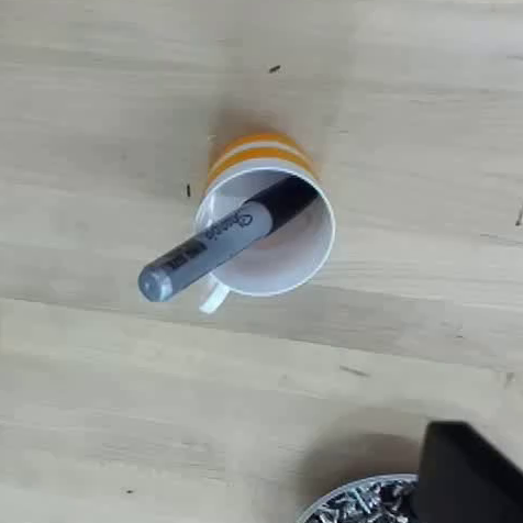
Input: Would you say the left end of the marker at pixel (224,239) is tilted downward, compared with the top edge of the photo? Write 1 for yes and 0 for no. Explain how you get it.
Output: Ends: left (143,294); right (311,182)
Result: 1
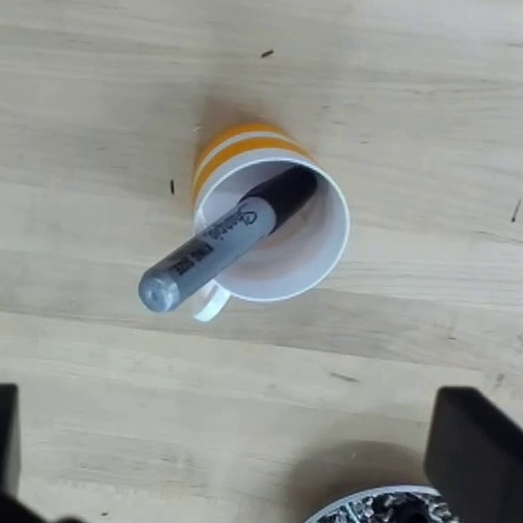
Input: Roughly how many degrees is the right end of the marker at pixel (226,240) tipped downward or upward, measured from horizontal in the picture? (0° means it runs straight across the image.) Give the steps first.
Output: Ends: right (313,172); left (144,304)
Result: 38 degrees upward
